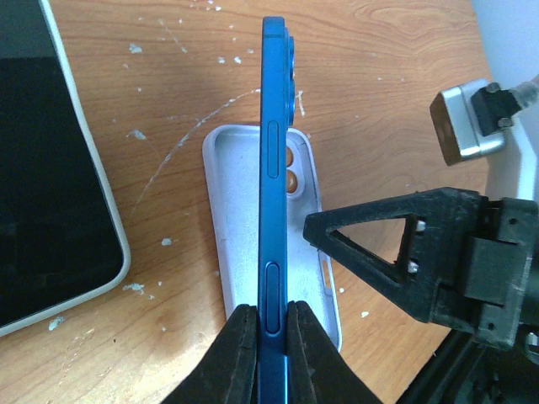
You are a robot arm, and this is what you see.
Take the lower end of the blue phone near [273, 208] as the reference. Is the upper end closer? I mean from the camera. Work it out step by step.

Ends: upper [276, 17]; lower [270, 403]
Axis, lower to upper (right, down, forward): x=0.02, y=-0.96, z=0.27
Result: No

